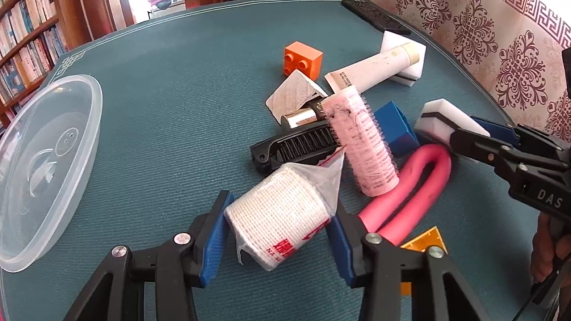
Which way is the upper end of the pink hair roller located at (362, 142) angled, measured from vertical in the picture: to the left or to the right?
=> left
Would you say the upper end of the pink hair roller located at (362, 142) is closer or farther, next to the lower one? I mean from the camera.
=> closer
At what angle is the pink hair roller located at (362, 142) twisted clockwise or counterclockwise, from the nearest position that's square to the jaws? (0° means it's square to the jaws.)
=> CCW by 28°
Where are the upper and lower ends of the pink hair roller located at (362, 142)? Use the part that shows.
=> (338, 91) and (384, 193)
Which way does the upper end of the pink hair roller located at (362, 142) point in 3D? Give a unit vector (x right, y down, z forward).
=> (-0.45, -0.88, -0.11)
